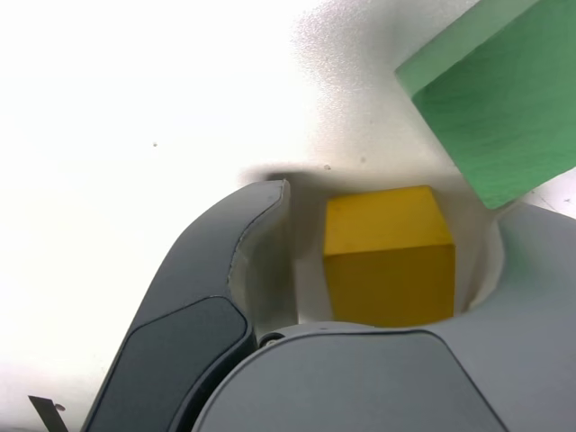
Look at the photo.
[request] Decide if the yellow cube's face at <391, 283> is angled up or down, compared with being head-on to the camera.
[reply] down
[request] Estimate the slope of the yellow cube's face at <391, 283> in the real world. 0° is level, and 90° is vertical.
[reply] 5°
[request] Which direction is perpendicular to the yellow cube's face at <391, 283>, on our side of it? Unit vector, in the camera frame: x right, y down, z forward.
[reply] x=-0.17, y=0.43, z=-0.89
